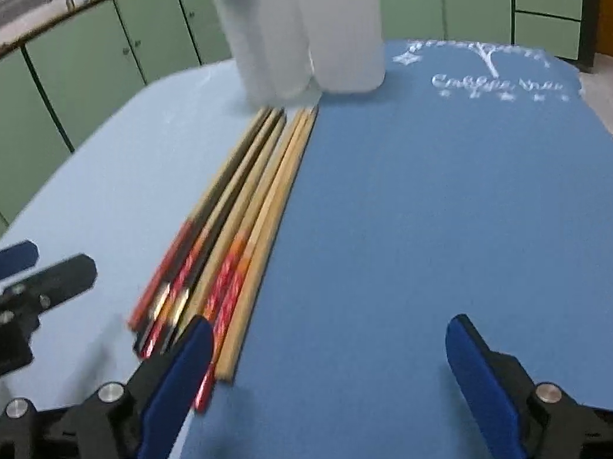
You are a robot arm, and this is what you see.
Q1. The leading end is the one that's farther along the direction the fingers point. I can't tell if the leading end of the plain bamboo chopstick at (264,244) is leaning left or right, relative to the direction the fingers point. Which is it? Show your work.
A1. Ends: upper (312,109); lower (222,380)
Axis, lower to upper (right, down, forward): (0.17, -0.71, 0.69)
Fingers: (0.06, -0.26, 0.96)
Result: Right

